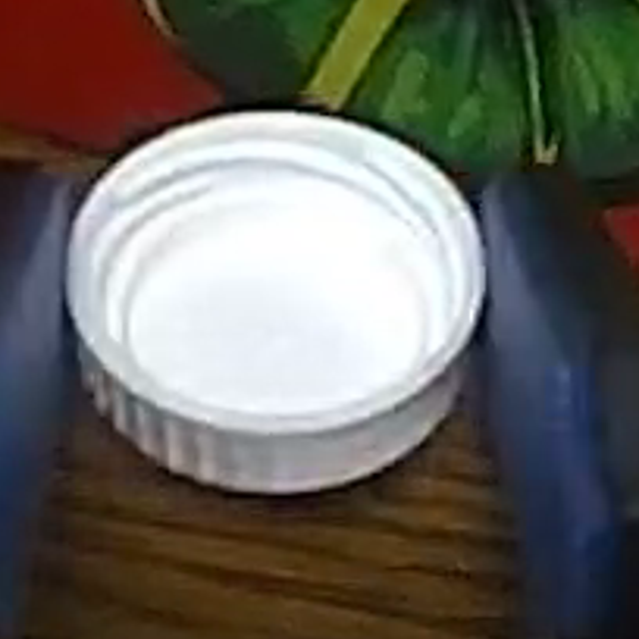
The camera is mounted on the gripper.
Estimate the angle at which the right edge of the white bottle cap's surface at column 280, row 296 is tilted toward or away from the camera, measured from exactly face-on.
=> 4° away
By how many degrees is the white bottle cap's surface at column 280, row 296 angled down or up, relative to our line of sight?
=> 38° up
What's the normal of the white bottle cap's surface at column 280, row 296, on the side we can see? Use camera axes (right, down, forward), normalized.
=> (0.07, -0.60, -0.79)
